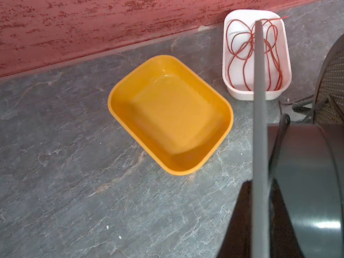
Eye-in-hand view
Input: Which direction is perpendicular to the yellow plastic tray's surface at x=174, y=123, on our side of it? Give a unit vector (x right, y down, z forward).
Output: [-0.23, -0.30, -0.92]
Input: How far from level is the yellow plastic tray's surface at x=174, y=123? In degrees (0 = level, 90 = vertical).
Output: 1°
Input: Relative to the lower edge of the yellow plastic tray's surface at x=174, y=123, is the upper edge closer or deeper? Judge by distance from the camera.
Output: deeper
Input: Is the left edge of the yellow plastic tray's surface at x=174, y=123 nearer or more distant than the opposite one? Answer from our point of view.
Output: more distant
